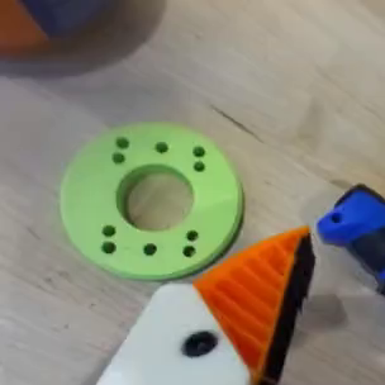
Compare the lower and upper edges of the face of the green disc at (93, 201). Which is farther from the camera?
upper
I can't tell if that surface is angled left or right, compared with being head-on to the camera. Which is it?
left
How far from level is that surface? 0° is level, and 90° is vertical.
1 degree
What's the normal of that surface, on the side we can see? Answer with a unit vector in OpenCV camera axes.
[-0.08, -0.22, -0.97]
